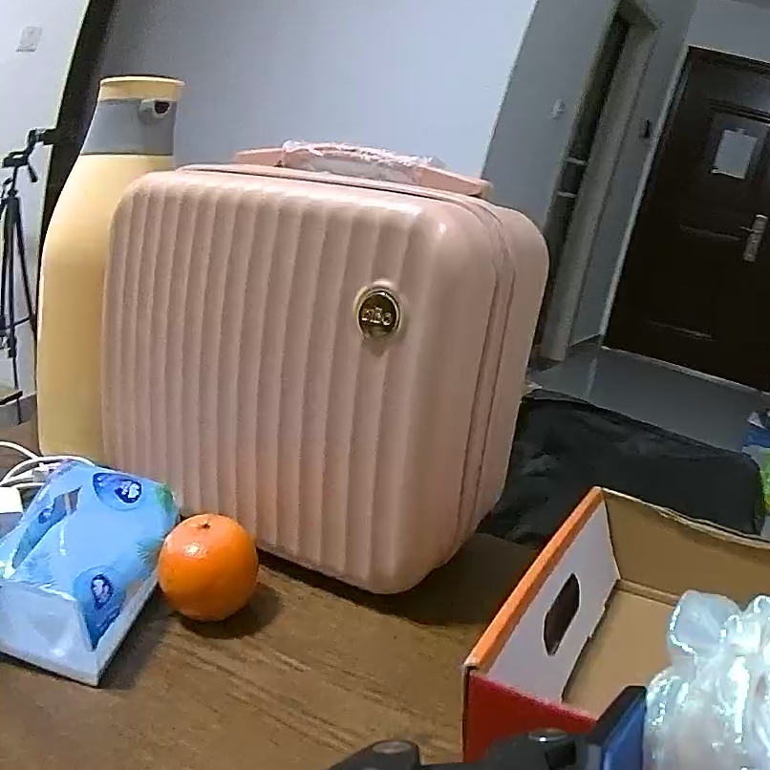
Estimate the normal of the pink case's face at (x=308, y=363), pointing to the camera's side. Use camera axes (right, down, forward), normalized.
x=-0.50, y=0.20, z=-0.84
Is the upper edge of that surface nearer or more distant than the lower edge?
nearer
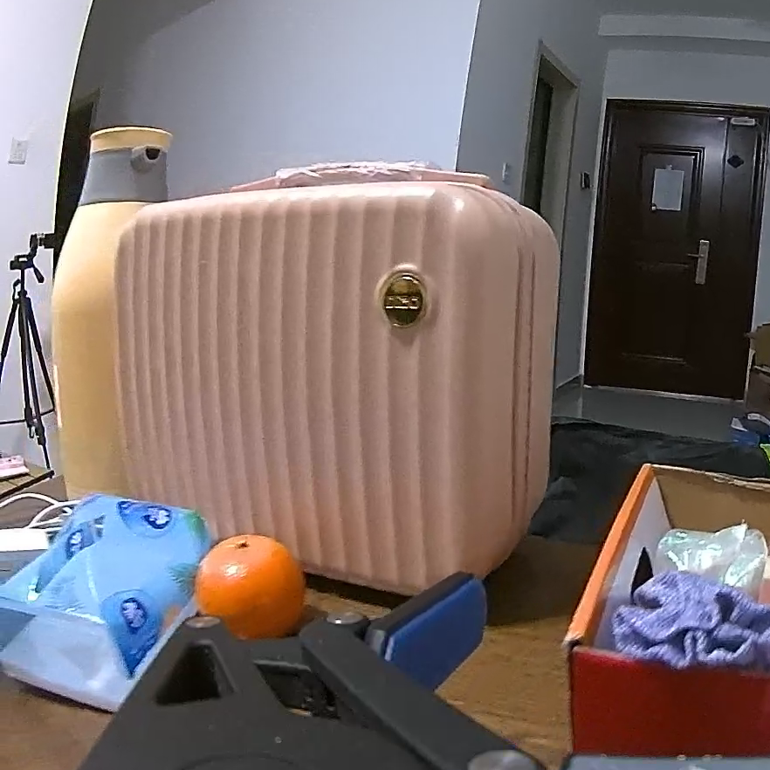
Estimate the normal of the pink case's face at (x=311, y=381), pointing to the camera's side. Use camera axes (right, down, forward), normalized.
x=-0.48, y=0.17, z=-0.86
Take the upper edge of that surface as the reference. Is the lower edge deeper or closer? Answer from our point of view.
deeper
